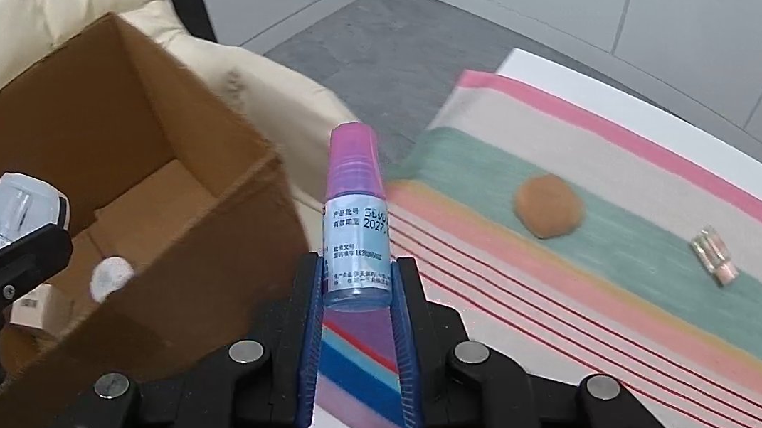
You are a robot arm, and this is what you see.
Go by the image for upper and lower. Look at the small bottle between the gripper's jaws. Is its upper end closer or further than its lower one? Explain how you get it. Ends: upper (x=350, y=123); lower (x=358, y=310)
Axis, lower to upper (right, down, forward): x=-0.07, y=-0.84, z=0.54
Result: Further
